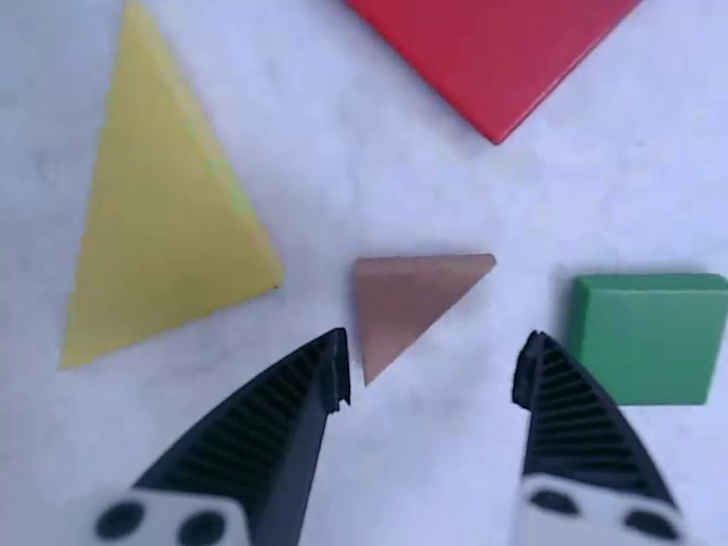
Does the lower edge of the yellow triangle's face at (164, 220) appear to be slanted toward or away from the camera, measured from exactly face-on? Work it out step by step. Normal (right, down, forward): x=-0.09, y=0.39, z=-0.92
Result: Away
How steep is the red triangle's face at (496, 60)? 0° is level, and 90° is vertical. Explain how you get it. Normal (right, down, forward): x=-0.12, y=0.38, z=-0.92
Up: x=-0.08, y=0.42, z=-0.91
Result: 3°
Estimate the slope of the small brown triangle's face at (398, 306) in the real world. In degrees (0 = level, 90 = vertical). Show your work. Normal (right, down, forward): x=-0.10, y=0.43, z=-0.90
Up: x=-0.08, y=0.42, z=-0.91
Result: 1°
